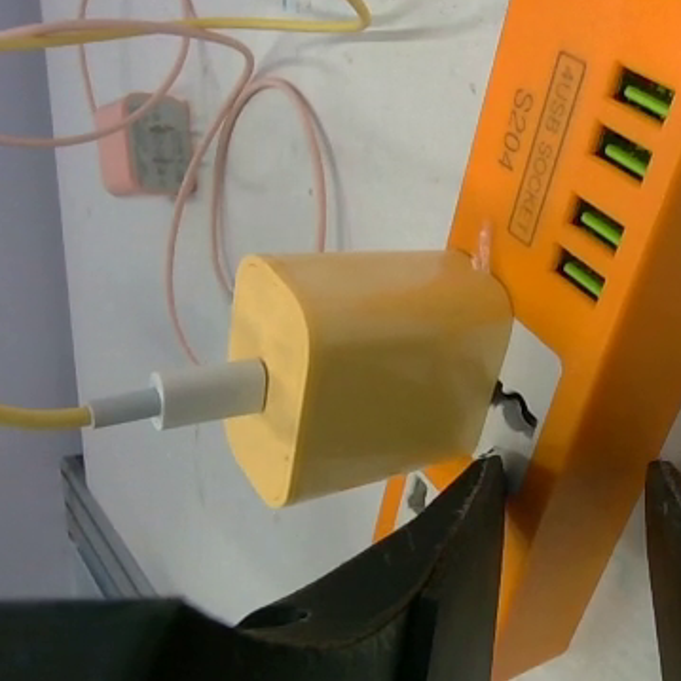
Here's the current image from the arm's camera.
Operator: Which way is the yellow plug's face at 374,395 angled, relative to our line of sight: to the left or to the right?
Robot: right
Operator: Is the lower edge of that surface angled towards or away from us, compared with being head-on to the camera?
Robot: away
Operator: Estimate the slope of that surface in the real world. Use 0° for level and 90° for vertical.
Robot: 87°
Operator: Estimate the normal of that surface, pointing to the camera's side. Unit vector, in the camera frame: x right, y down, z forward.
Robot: (0.41, 0.46, -0.79)
